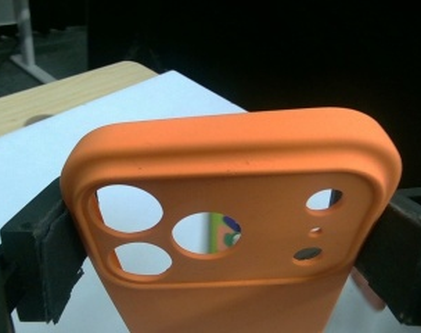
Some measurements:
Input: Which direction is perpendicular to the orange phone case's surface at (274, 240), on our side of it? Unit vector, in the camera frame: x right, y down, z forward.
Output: [0.04, 0.59, -0.80]
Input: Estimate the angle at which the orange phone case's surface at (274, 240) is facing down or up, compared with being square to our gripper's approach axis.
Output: down by 19°
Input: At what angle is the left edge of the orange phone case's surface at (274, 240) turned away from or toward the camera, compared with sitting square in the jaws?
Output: away by 1°
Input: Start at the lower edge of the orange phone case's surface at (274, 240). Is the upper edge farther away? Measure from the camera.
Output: nope
